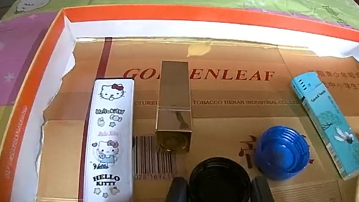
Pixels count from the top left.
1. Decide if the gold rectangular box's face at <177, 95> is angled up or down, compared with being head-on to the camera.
Up
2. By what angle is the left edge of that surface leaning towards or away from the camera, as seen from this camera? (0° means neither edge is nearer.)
Towards by 5 degrees
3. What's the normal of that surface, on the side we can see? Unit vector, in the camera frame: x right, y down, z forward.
(0.06, -0.71, -0.70)
